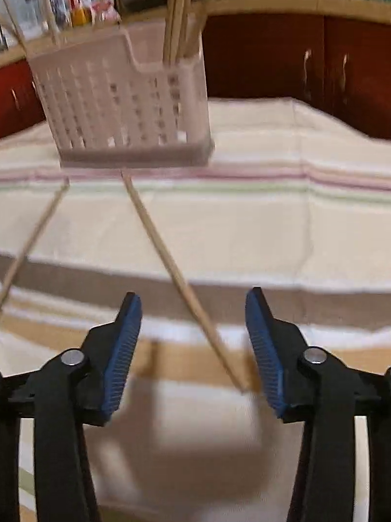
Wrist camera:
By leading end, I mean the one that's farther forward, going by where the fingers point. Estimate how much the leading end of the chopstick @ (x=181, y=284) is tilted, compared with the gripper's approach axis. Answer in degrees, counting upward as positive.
22
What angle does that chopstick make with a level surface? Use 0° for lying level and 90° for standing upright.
0°
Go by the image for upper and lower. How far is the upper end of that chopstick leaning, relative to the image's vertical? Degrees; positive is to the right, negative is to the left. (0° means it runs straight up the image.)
-30
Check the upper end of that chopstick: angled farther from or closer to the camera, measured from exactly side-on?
Farther from the camera
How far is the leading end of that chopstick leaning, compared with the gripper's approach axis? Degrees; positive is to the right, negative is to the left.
-26
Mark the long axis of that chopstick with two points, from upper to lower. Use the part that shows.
(x=121, y=173) and (x=245, y=391)
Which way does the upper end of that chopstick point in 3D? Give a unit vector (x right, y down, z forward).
[-0.42, -0.63, 0.65]
